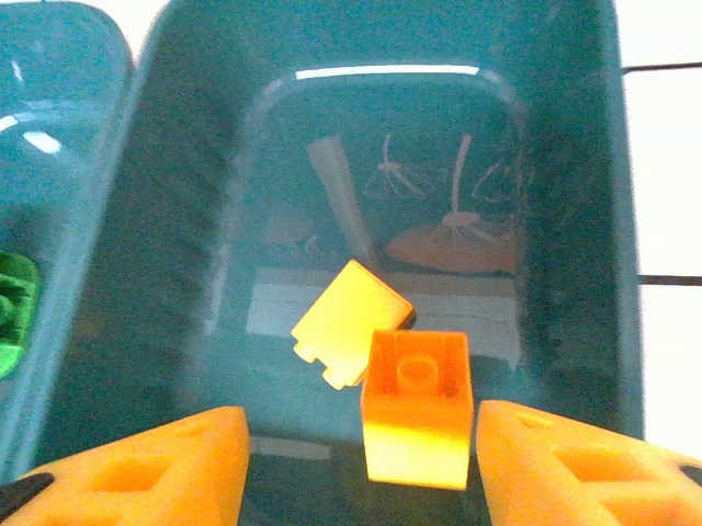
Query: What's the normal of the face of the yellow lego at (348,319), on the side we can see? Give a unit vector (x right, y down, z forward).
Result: x=-0.20, y=-0.25, z=-0.95
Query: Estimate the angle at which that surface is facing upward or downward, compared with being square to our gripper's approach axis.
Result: 41° upward
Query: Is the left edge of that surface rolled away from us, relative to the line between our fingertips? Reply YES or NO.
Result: YES
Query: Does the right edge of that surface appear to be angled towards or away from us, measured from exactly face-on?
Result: towards us
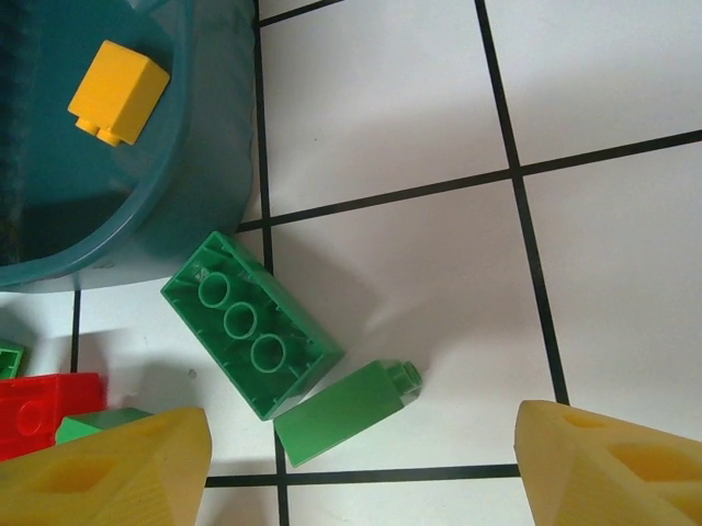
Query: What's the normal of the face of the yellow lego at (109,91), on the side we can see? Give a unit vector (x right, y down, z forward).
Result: x=-0.26, y=-0.13, z=-0.96
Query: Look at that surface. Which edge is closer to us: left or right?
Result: the right edge
